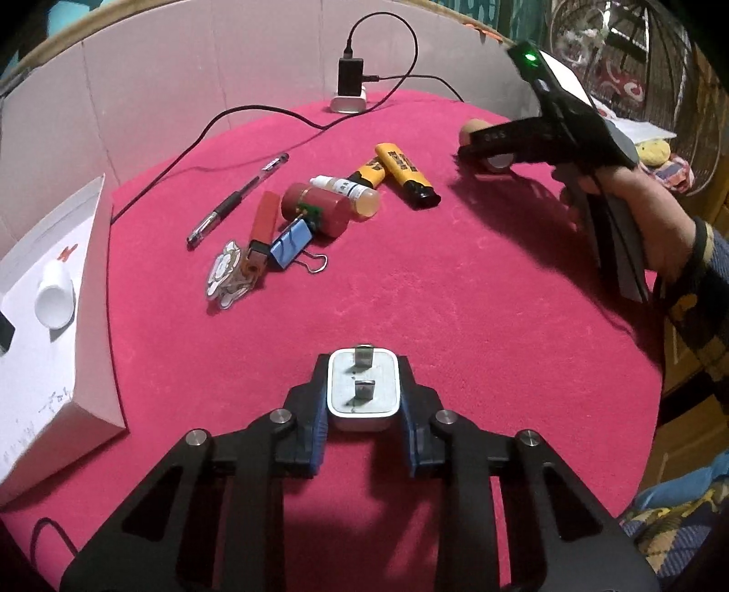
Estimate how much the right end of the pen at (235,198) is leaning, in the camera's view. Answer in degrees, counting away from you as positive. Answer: 41
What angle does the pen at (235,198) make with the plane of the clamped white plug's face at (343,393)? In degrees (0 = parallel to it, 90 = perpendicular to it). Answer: 2°
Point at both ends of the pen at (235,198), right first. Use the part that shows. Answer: (288,154) and (186,247)
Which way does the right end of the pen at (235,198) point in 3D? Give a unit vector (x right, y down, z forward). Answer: x=0.30, y=-0.74, z=0.60
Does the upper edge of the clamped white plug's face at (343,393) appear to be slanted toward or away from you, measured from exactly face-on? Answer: Away
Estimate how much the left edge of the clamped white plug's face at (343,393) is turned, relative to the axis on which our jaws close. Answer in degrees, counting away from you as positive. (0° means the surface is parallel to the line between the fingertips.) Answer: 0
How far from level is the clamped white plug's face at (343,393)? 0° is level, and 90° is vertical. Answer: 3°
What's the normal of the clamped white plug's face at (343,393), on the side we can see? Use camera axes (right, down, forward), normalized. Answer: x=0.02, y=-0.66, z=-0.76
